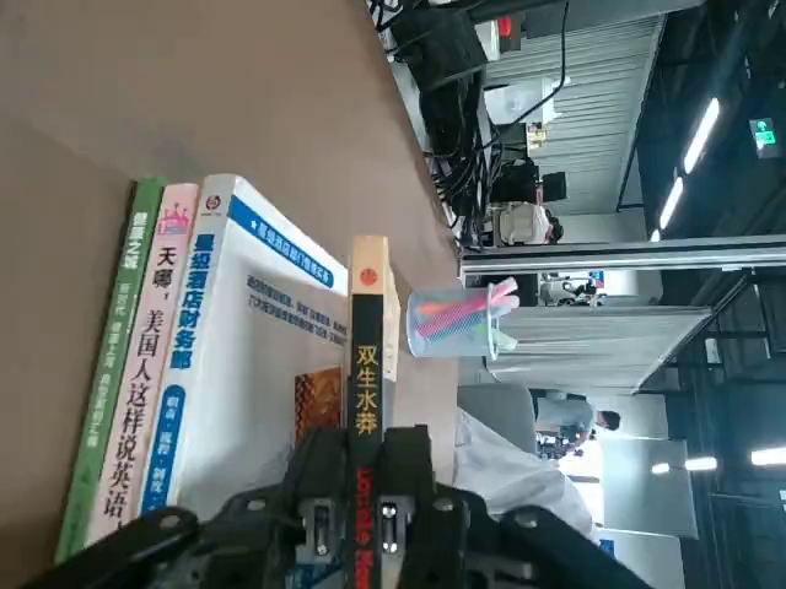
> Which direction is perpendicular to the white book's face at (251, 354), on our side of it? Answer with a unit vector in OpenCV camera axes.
(0.95, -0.02, -0.33)
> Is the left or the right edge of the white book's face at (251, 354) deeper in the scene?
The right edge
